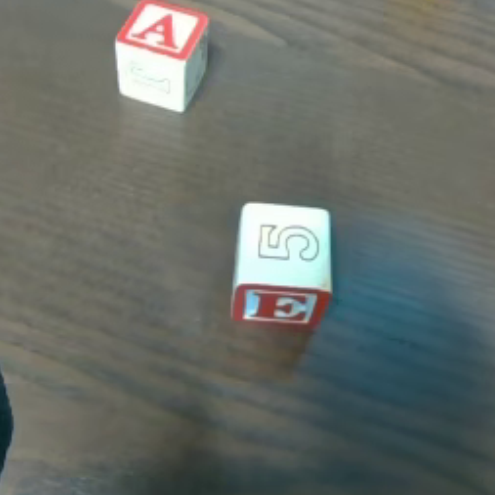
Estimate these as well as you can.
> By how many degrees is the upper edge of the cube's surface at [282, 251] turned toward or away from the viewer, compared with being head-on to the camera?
away by 29 deg
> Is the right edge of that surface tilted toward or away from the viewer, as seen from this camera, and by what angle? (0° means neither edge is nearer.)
away by 7 deg
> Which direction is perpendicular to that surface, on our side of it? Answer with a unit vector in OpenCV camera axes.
x=0.07, y=-0.49, z=-0.87
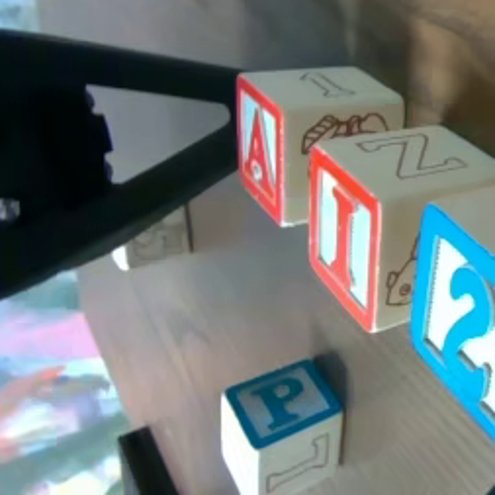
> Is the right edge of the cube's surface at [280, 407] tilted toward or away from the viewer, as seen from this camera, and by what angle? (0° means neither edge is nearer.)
0 deg
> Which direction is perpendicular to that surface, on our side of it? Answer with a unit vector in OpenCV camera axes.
x=0.00, y=-0.80, z=-0.59
